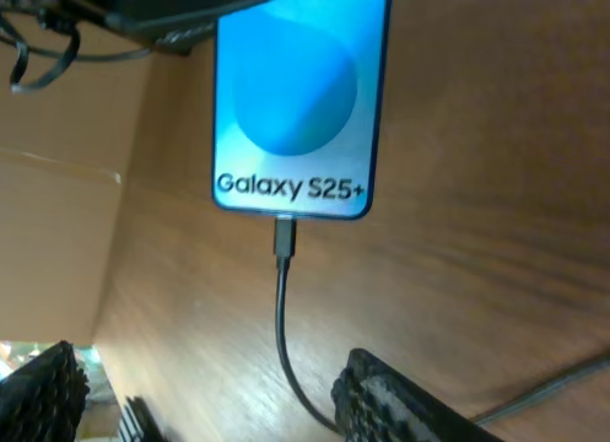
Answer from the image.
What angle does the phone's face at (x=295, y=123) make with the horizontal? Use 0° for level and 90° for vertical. 46°.
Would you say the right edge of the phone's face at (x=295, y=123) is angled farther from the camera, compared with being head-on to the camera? Nope.
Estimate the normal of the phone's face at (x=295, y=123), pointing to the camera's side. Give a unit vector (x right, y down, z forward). (-0.12, 0.16, -0.98)
